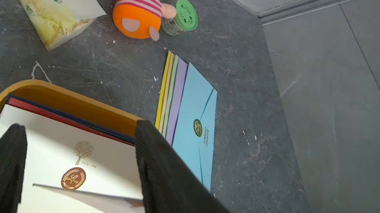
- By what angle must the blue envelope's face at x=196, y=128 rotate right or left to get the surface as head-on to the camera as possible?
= Turn it left by 55 degrees.
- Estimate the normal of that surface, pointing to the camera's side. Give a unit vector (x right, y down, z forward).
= (0.81, -0.09, -0.58)
